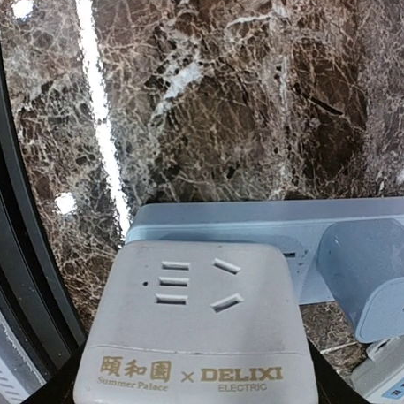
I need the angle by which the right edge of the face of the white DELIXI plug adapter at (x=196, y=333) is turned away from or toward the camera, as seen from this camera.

Away by 2°

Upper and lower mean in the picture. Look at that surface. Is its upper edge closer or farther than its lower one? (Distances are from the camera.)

Farther

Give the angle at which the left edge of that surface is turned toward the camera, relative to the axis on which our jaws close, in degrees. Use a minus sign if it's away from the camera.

2

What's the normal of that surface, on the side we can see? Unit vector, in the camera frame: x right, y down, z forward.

(0.03, -0.84, -0.55)

